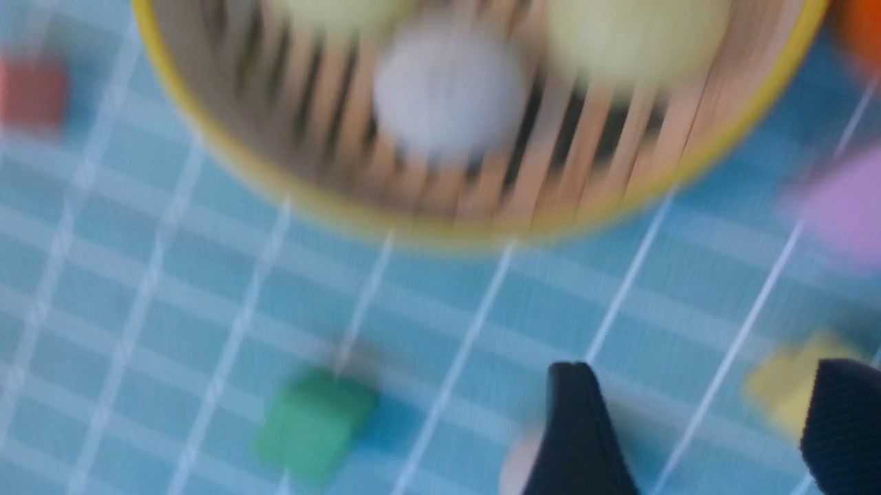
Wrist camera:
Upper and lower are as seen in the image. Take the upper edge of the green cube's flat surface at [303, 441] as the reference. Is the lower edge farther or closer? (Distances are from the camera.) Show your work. Normal (right, down, forward): (-0.18, 0.12, -0.98)
Result: farther
